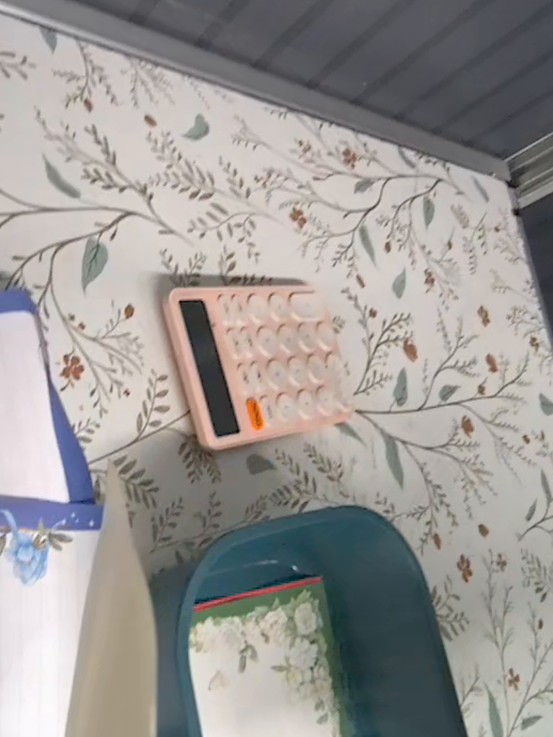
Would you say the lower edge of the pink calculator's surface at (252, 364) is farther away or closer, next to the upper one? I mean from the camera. closer
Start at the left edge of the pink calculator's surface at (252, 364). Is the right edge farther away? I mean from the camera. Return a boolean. true
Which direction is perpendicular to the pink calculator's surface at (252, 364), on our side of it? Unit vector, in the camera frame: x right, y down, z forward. (0.71, -0.31, -0.63)
